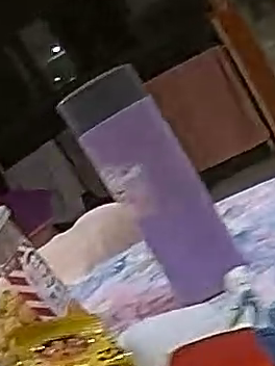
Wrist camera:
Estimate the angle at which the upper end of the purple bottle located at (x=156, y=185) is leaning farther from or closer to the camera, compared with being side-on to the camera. 7 deg closer
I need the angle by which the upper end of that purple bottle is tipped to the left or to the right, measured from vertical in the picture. 30 deg left
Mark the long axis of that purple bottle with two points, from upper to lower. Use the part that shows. (x=94, y=79) and (x=216, y=294)
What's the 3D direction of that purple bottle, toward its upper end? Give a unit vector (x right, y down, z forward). x=-0.49, y=-0.87, z=-0.09
